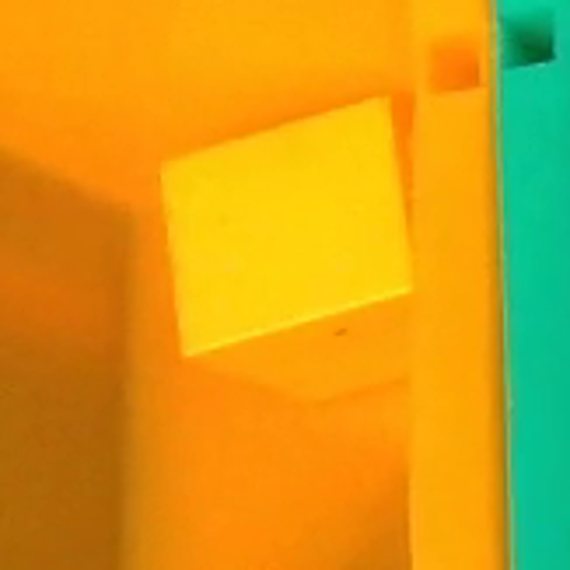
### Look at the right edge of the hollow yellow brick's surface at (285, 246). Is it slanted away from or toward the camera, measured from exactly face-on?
Toward

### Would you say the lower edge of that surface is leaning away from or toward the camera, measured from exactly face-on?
Toward

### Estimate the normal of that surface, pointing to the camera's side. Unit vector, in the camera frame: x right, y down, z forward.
[-0.57, -0.25, -0.78]

